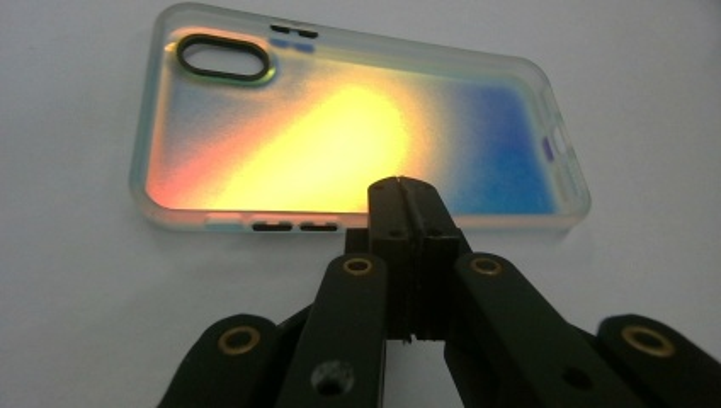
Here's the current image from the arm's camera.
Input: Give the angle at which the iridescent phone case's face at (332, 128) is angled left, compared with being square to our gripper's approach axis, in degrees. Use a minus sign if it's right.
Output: -19
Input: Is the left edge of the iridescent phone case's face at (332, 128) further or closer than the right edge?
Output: Closer
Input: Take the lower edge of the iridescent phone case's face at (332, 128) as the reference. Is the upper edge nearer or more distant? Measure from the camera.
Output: More distant
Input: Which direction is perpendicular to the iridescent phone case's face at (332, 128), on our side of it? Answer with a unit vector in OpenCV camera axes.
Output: [0.26, -0.34, -0.90]
